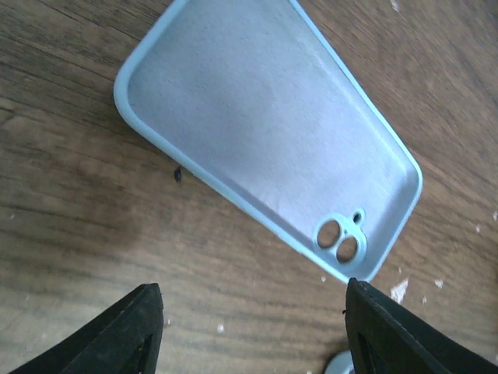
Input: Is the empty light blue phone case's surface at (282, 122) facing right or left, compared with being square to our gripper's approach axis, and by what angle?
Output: 27° right.
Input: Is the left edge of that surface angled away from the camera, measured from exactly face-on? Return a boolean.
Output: False
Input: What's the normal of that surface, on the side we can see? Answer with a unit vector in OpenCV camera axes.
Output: (0.42, 0.14, -0.89)
